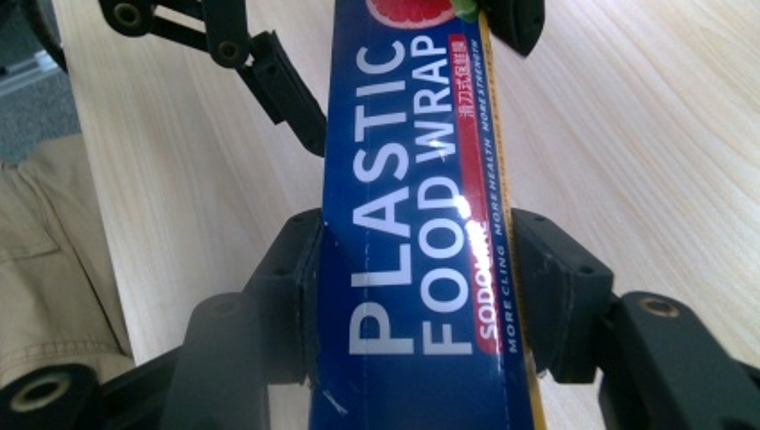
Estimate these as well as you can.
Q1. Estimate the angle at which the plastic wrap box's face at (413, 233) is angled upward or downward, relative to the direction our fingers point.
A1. 40 degrees upward

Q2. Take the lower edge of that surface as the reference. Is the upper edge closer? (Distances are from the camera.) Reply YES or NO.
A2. NO

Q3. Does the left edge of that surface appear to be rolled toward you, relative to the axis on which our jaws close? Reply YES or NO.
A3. NO

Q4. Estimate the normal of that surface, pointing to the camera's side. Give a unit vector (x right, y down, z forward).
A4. [-0.18, -0.37, -0.91]

